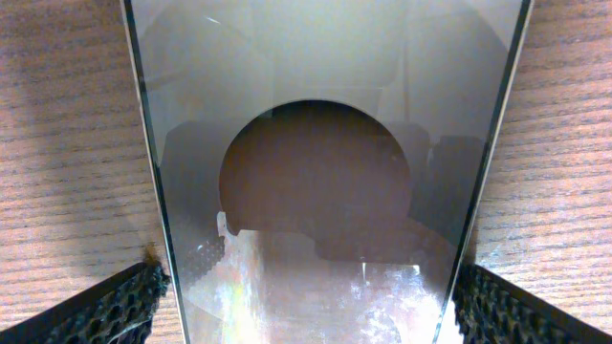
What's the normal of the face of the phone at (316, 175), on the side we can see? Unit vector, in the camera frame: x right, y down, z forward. x=-0.01, y=0.38, z=-0.93
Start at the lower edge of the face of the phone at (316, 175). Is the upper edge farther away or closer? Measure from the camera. closer
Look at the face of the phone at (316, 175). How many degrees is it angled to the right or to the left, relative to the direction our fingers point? 0 degrees
